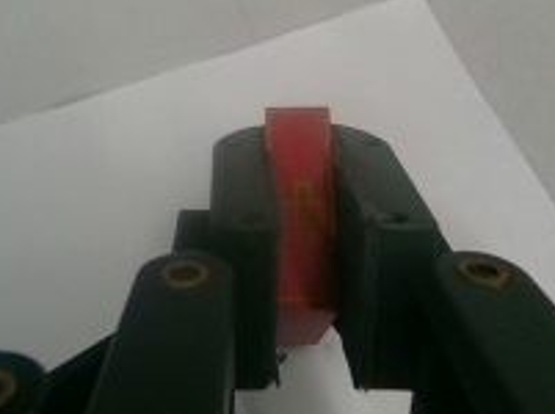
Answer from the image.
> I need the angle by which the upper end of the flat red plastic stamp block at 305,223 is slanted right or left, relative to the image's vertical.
2 deg left
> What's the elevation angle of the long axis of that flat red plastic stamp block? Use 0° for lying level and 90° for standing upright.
5 deg
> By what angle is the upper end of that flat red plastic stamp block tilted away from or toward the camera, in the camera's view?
23 deg away from the camera
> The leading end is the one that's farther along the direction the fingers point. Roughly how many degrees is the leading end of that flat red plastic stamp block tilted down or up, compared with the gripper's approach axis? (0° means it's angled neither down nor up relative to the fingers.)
42 deg up
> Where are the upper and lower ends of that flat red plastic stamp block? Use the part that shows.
300,108 and 310,344
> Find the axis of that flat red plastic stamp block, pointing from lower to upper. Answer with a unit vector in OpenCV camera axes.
x=-0.01, y=-0.91, z=0.40
